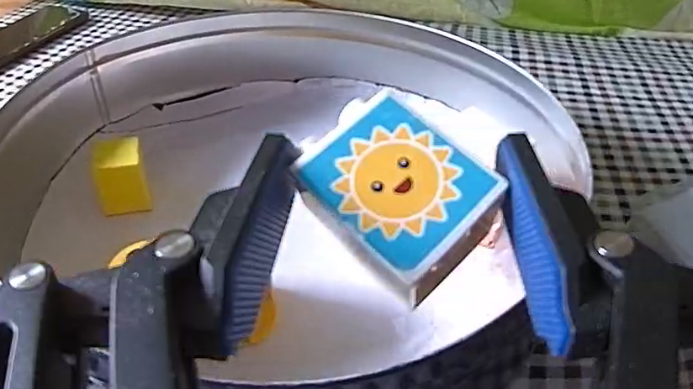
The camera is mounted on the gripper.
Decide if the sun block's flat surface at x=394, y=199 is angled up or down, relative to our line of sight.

up

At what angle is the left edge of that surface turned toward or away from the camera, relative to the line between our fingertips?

1° away

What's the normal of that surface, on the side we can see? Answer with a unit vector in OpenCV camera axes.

(-0.08, -0.35, -0.93)

